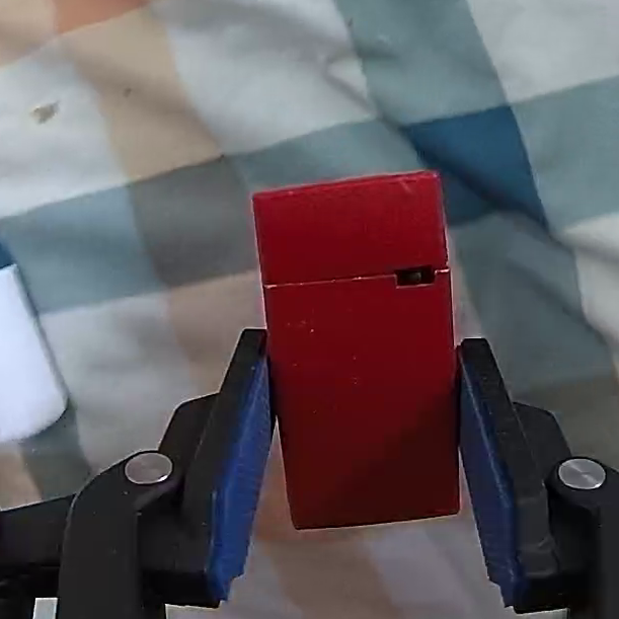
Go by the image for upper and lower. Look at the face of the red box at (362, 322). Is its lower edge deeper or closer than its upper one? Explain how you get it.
Normal (right, down, forward): [-0.10, 0.21, -0.97]
Result: deeper
